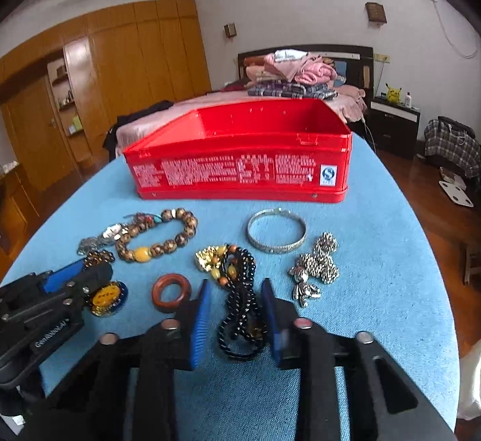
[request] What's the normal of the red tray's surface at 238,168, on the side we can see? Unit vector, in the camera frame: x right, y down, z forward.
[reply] (-0.23, 0.64, -0.74)
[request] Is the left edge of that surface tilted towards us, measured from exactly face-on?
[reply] no
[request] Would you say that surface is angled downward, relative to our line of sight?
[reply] yes
